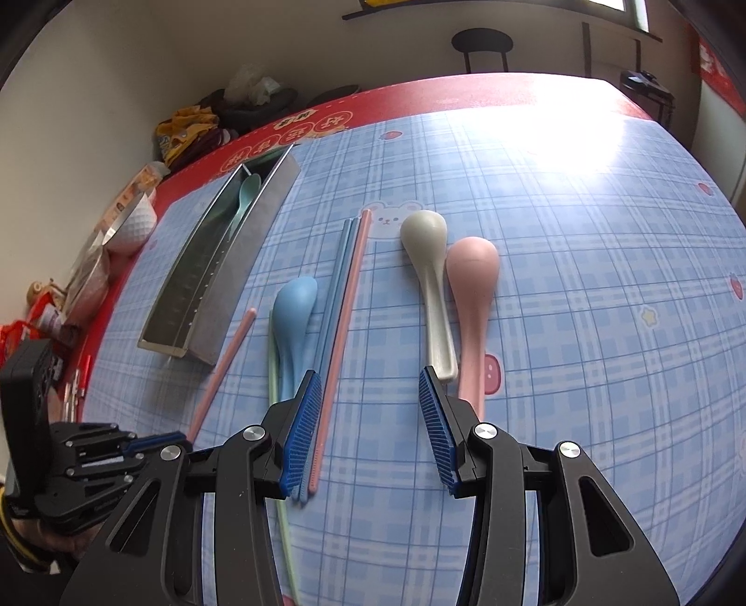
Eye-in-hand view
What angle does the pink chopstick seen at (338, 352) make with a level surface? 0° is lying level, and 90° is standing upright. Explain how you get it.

Ends: upper (368, 209); lower (311, 494)
Axis, lower to upper (right, down, forward): [0.14, -0.87, 0.48]
Up: [-0.29, -0.51, -0.81]
Result: 0 degrees

